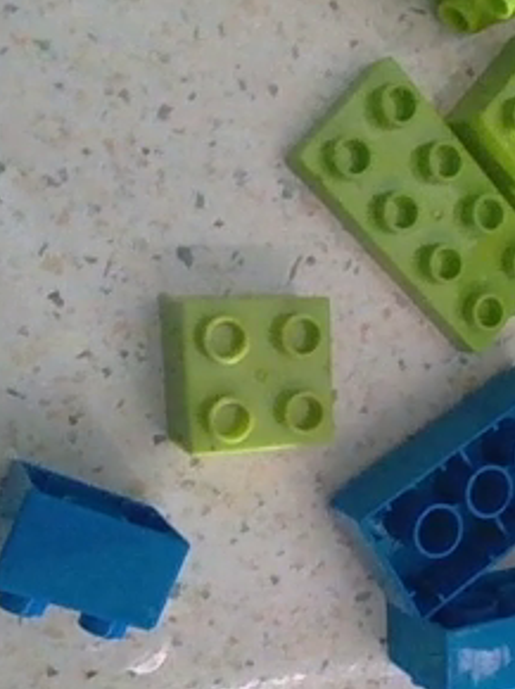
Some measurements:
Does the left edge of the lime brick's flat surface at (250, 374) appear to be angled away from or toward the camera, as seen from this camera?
Toward.
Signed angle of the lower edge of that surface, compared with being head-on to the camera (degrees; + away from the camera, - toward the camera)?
3
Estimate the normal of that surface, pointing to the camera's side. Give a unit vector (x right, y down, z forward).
[0.30, 0.02, -0.95]
